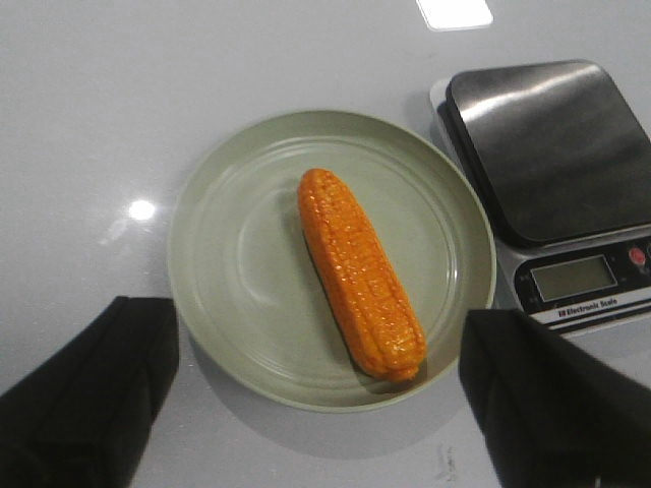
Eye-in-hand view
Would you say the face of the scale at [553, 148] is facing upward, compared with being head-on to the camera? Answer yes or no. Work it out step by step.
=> Normal (right, down, forward): x=0.14, y=-0.41, z=-0.90
Result: yes
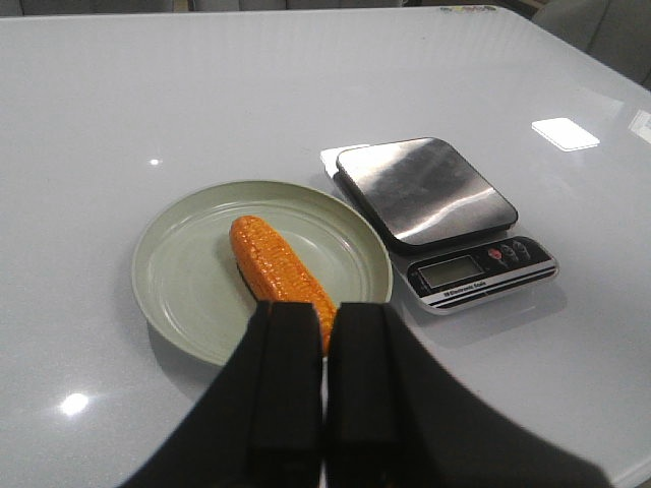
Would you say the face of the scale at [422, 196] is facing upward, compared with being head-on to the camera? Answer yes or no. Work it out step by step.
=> Normal (right, down, forward): x=0.15, y=-0.70, z=-0.70
Result: yes
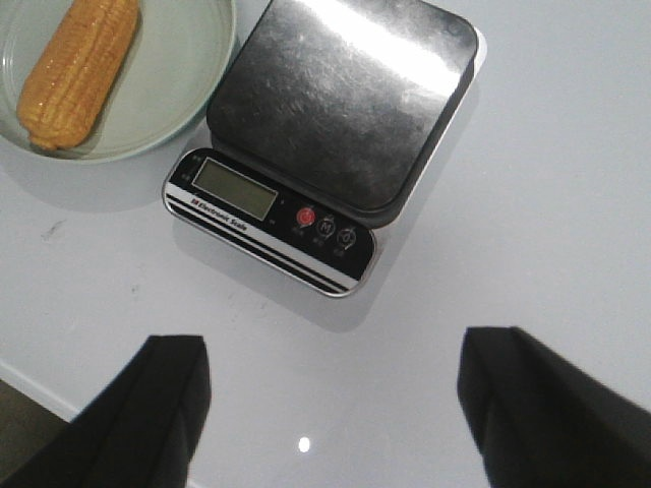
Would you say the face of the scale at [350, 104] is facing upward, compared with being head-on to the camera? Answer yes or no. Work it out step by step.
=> Normal (right, down, forward): x=-0.06, y=-0.20, z=-0.98
Result: yes
